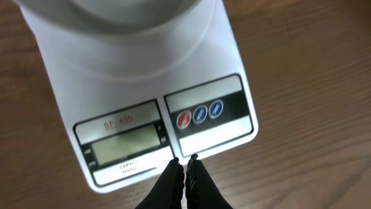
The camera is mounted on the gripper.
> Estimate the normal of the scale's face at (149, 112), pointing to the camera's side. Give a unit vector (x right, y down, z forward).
x=0.15, y=0.07, z=-0.99
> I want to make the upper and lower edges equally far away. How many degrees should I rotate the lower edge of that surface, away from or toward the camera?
Turn it toward the camera by 6°
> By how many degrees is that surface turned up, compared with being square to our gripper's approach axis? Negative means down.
22
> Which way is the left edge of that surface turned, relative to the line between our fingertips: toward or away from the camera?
Toward the camera
